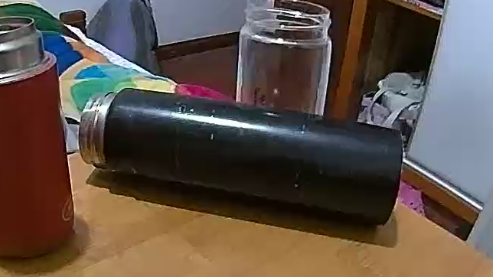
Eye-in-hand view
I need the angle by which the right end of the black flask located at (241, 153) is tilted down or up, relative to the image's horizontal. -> 11° down.
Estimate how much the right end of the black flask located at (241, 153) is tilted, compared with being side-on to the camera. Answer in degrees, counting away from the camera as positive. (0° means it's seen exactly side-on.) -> -5
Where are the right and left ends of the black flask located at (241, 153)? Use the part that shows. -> (399, 188) and (80, 123)
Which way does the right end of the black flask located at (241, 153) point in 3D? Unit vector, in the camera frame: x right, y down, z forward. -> x=0.98, y=0.19, z=-0.07
